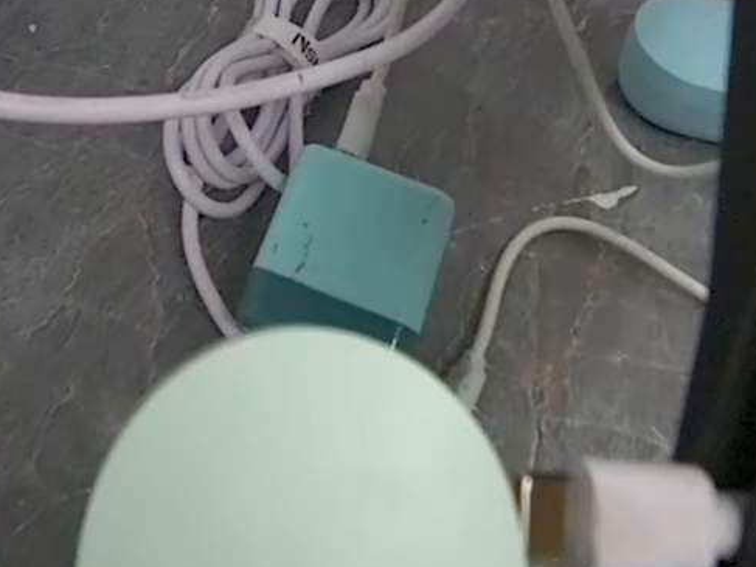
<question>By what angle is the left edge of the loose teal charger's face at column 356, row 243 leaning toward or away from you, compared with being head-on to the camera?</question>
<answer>Toward me by 2°</answer>
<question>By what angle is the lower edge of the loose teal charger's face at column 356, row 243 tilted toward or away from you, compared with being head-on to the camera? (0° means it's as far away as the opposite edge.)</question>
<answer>Toward me by 22°</answer>
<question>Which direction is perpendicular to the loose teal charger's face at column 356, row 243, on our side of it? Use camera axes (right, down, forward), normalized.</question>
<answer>[0.06, -0.34, -0.94]</answer>
